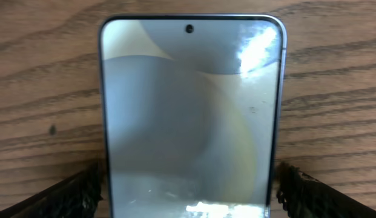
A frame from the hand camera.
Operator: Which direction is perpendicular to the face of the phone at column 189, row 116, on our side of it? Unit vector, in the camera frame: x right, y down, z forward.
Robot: x=-0.07, y=0.19, z=-0.98
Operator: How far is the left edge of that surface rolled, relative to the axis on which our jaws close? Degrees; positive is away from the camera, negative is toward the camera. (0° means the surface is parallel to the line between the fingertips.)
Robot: 2
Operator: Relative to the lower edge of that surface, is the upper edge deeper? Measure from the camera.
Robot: No
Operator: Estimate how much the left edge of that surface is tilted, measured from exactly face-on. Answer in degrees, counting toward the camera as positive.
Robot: -3
